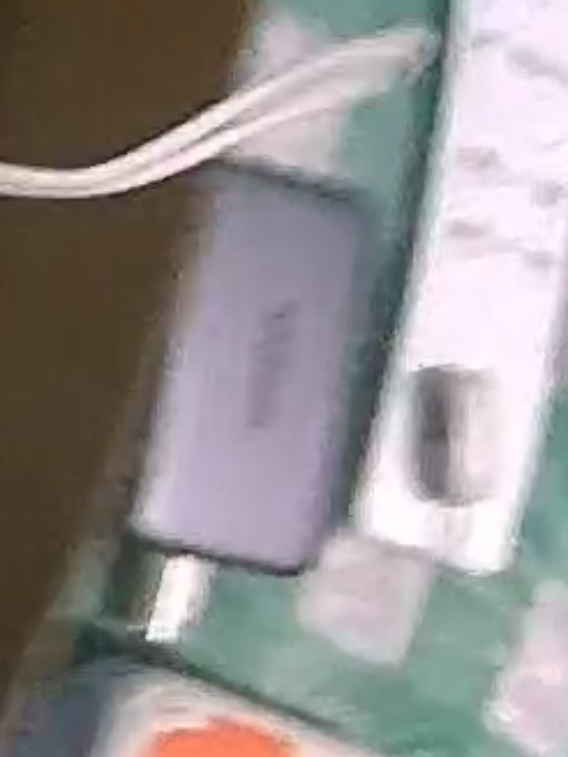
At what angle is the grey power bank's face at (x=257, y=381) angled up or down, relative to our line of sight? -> Down by 1°
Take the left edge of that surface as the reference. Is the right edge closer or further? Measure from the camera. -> Further
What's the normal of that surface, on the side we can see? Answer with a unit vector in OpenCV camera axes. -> (0.47, 0.01, -0.88)
